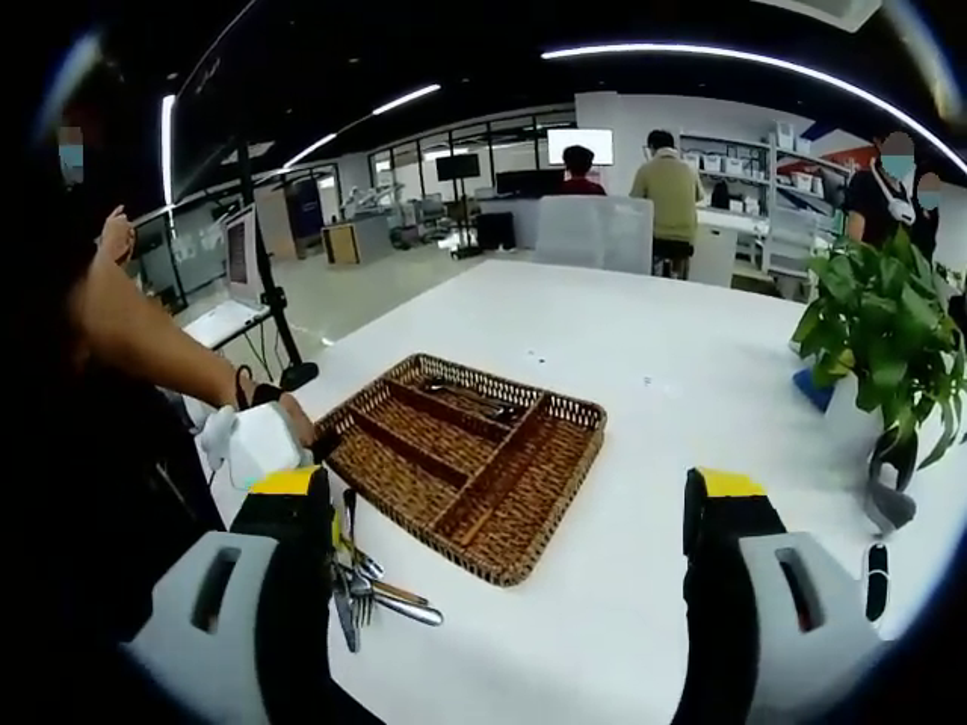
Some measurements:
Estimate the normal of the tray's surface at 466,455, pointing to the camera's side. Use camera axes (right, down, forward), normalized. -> x=-0.12, y=-0.82, z=-0.56
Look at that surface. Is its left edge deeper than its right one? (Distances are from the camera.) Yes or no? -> yes
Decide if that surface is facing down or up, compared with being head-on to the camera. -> up
